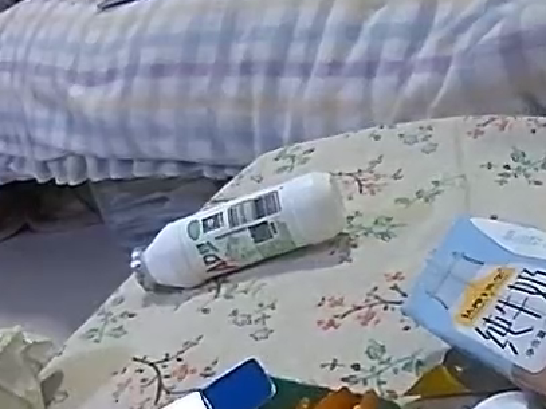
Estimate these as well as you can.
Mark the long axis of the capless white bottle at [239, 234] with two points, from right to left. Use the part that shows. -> [342, 198] and [137, 274]
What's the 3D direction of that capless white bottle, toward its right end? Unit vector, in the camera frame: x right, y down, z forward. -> (0.92, -0.32, -0.21)
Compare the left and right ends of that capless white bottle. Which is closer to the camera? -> right
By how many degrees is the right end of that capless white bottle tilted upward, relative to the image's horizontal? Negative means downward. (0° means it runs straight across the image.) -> 20
